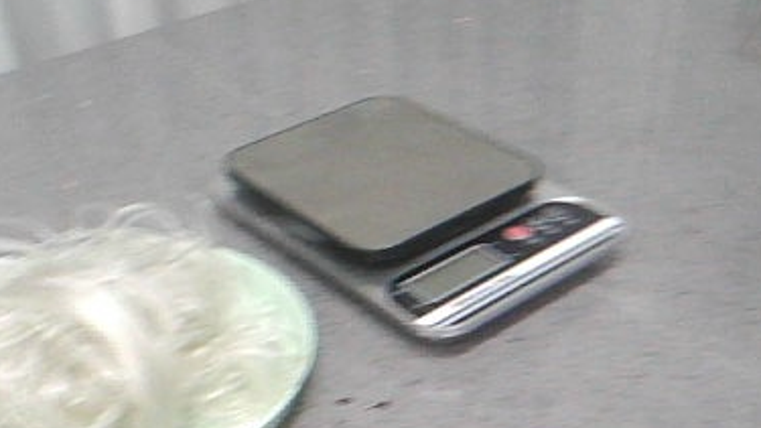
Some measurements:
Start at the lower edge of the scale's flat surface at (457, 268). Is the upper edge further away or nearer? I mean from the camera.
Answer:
further away
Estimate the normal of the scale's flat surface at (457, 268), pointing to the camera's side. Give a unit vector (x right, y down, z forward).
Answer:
[0.06, -0.82, -0.58]
